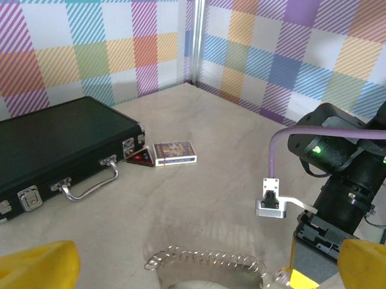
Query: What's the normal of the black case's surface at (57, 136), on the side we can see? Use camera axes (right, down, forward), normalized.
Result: [0.07, -0.82, -0.57]
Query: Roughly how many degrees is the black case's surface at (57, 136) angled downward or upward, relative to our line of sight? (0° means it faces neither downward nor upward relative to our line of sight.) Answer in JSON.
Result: {"direction": "up", "degrees": 58}
